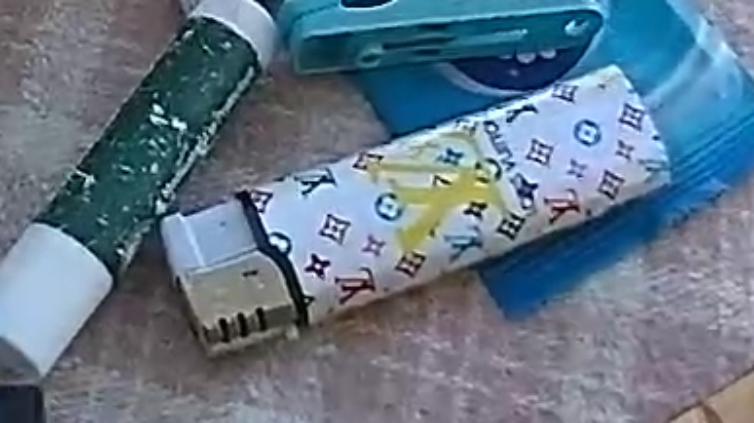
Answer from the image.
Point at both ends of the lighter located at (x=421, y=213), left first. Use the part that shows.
(x=180, y=300) and (x=657, y=120)
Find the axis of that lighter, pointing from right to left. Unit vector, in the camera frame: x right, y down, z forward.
[-0.91, 0.32, -0.24]
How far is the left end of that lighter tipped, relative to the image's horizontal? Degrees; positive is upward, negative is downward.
-21
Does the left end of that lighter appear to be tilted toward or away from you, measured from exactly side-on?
Toward.
